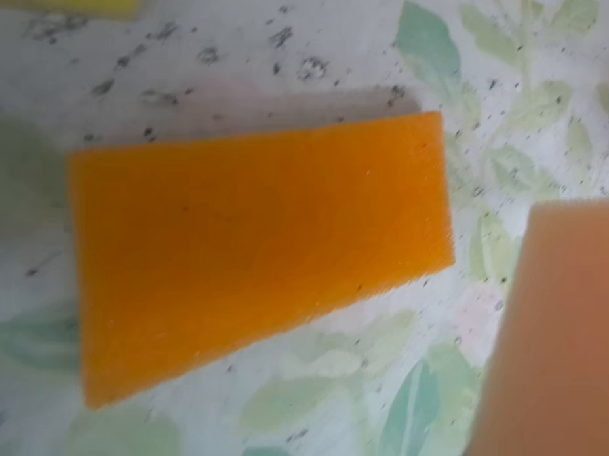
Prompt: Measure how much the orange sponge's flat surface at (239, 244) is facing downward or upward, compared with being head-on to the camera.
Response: 7 degrees down

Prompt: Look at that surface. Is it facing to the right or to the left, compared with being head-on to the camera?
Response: Right

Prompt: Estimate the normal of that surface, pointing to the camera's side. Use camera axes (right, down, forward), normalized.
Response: (0.24, 0.10, -0.97)

